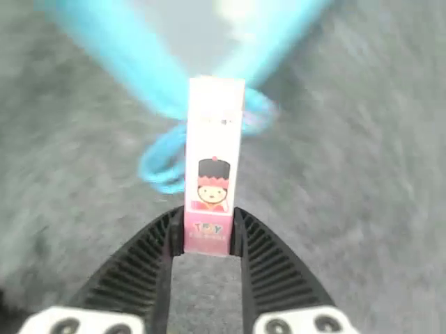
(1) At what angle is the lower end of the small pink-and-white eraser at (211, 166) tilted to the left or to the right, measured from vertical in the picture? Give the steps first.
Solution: Ends: lower (205, 254); upper (218, 77)
Result: to the left by 4°
